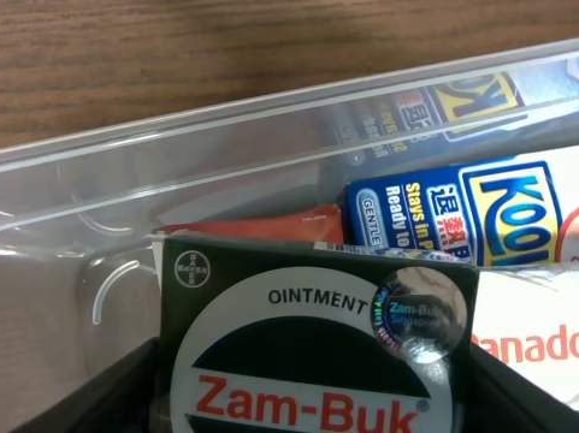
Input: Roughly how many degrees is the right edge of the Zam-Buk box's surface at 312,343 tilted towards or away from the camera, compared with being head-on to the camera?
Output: Towards the camera by 3 degrees.
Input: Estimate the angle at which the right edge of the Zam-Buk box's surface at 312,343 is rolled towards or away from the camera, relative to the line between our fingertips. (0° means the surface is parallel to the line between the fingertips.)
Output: Towards the camera by 5 degrees.
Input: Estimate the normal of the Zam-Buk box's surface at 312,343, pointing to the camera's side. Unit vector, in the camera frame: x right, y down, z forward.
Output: [-0.10, 0.00, -0.99]
